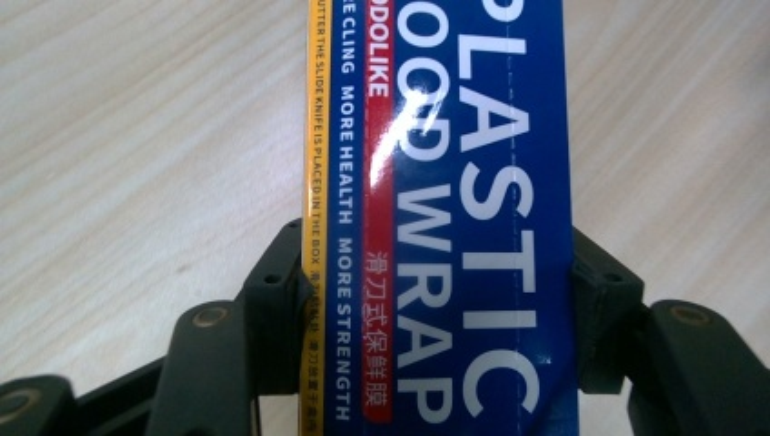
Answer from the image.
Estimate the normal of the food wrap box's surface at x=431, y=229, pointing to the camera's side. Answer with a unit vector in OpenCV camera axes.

[0.05, -0.14, -0.99]

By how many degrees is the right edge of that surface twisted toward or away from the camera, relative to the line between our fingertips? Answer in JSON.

{"direction": "away", "degrees": 3}

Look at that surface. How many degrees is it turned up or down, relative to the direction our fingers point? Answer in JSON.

{"direction": "up", "degrees": 26}

